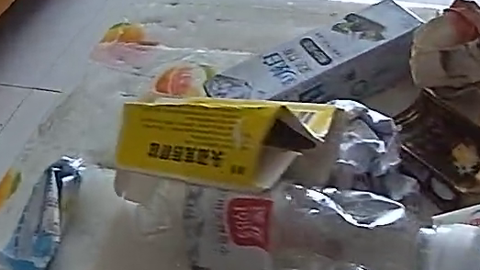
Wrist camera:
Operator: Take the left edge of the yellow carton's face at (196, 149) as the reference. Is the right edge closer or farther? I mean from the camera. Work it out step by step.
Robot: Normal (right, down, forward): x=-0.64, y=-0.27, z=-0.72
Result: Closer
